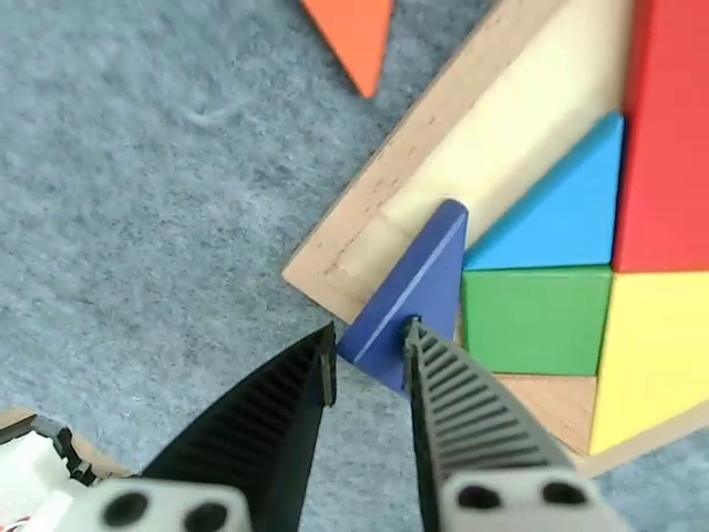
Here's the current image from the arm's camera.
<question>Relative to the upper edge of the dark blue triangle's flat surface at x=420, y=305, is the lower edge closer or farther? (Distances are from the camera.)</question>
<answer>farther</answer>
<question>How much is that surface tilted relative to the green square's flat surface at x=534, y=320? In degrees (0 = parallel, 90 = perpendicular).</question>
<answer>42 degrees</answer>
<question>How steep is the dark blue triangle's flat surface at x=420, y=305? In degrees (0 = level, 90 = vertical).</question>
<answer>42 degrees</answer>
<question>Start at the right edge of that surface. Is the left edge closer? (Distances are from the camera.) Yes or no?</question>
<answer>yes</answer>
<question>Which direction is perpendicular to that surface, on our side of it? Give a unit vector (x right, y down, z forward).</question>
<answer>x=0.52, y=0.41, z=-0.75</answer>
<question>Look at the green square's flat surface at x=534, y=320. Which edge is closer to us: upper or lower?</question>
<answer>upper</answer>
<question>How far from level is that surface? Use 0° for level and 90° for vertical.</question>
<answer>1 degree</answer>
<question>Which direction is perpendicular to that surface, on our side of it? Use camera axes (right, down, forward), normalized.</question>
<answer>x=-0.18, y=0.52, z=-0.83</answer>
